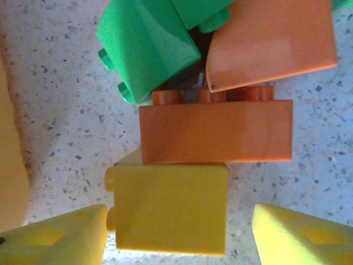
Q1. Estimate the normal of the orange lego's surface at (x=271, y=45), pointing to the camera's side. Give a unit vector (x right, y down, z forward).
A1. [-0.09, 0.13, -0.99]

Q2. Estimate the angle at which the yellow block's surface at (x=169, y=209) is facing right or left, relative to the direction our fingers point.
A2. left by 5°

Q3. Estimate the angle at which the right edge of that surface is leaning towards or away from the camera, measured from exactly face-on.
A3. towards by 8°

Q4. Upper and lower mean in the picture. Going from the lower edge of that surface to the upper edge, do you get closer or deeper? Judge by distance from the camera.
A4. closer

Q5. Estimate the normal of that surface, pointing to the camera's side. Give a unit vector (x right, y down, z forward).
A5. [-0.09, 0.11, -0.99]

